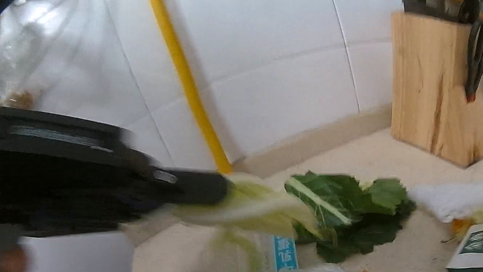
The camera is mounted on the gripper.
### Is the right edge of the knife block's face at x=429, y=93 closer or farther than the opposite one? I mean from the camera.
closer

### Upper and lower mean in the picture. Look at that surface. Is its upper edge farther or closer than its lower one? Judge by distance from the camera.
closer

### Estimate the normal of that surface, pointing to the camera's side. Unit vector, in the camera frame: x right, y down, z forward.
(-0.90, 0.40, -0.18)

